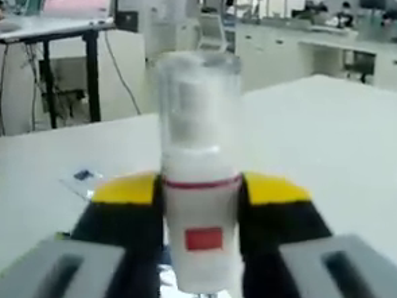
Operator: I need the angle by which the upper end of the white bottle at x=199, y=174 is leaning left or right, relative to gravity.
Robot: left by 4°
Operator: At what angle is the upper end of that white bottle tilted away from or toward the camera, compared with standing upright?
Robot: toward by 1°
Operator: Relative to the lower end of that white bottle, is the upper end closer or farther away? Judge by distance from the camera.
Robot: closer
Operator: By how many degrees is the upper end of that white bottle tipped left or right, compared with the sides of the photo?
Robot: left by 2°
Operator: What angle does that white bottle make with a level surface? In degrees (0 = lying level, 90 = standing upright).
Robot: 86°
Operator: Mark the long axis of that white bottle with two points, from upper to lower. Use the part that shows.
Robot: x=195, y=52 and x=203, y=293
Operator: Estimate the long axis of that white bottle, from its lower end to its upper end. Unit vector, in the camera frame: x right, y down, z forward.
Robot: [-0.03, -0.88, -0.48]
